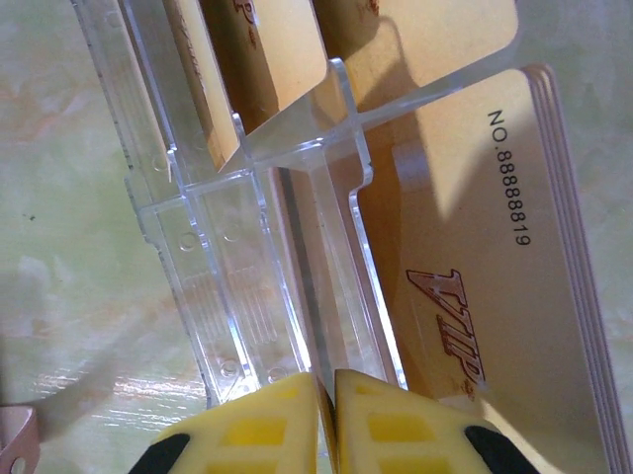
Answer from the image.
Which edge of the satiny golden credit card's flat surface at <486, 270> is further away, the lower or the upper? Lower.
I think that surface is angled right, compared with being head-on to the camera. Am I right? No.
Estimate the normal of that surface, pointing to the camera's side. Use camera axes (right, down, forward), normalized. [-0.80, 0.31, -0.52]
